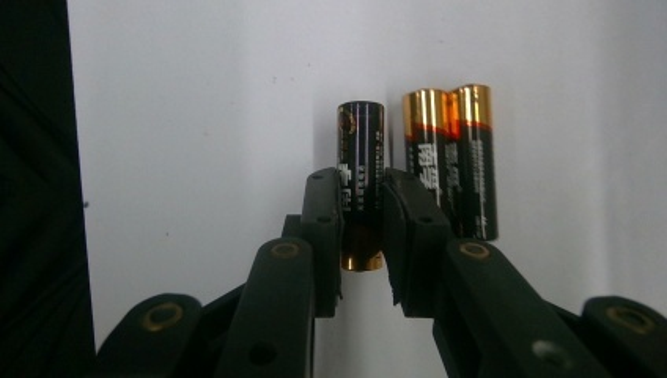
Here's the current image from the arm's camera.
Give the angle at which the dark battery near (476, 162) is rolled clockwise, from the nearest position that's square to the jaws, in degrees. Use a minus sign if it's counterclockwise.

-3

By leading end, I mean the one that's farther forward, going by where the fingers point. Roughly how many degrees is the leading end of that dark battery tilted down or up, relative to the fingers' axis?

Up by 71 deg.

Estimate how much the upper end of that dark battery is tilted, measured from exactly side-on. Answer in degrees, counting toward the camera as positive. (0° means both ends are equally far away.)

-4

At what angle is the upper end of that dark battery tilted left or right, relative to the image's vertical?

Left by 3 deg.

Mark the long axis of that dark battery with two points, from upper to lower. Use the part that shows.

(471, 83) and (480, 240)

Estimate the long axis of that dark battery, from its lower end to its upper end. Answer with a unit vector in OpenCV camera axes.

[-0.05, -1.00, 0.02]

